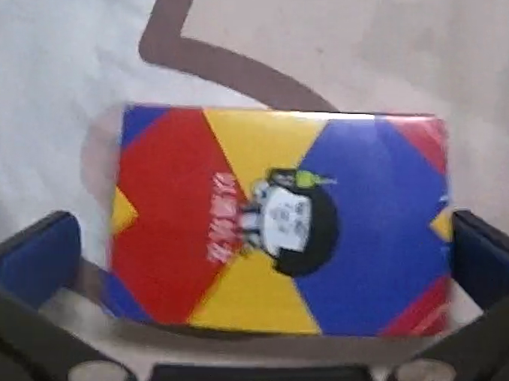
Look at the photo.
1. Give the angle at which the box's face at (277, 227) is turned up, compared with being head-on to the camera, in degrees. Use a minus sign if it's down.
1
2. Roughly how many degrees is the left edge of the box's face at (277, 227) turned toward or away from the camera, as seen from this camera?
away by 2 degrees
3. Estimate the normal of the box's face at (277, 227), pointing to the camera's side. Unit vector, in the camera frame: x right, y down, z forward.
[-0.08, -0.09, -0.99]
